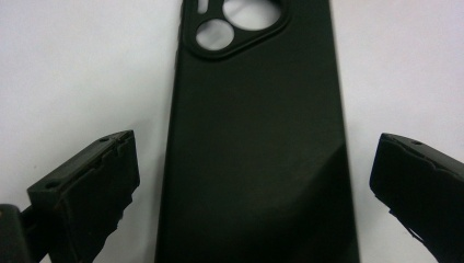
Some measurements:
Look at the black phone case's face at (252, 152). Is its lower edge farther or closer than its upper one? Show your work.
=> Normal (right, down, forward): [0.05, -0.26, -0.96]
Result: Closer
